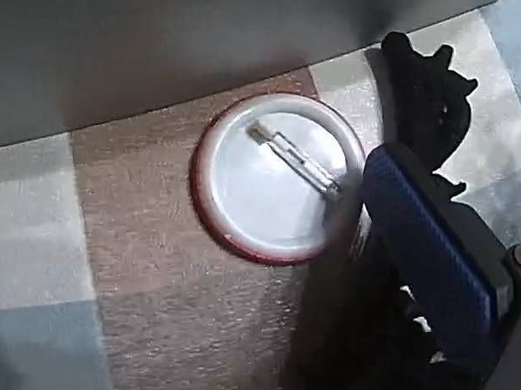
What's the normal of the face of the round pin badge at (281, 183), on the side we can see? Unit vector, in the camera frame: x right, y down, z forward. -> (0.25, -0.18, -0.95)
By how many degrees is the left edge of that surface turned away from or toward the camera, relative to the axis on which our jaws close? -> toward the camera by 2 degrees
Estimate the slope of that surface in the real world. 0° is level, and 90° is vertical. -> 3 degrees
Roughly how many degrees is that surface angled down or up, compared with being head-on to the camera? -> up by 12 degrees
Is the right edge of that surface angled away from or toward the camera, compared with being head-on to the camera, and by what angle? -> away from the camera by 17 degrees
